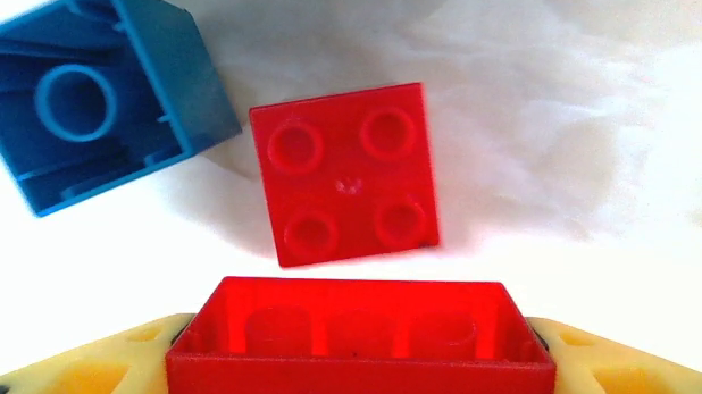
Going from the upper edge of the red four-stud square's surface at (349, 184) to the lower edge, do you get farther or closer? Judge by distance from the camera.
Farther.

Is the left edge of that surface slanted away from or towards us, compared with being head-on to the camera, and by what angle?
Away from us by 1°.

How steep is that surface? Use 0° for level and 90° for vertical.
2°.

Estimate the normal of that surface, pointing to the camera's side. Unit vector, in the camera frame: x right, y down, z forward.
[-0.01, 0.21, -0.98]

